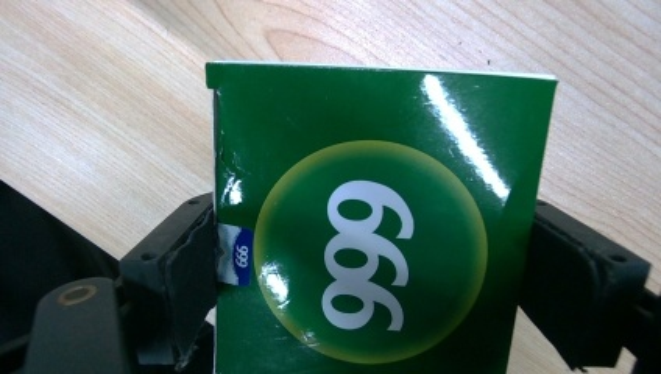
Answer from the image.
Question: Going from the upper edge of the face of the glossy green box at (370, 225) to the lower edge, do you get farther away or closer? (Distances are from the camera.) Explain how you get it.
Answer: Normal (right, down, forward): x=-0.08, y=0.19, z=-0.98
Result: farther away

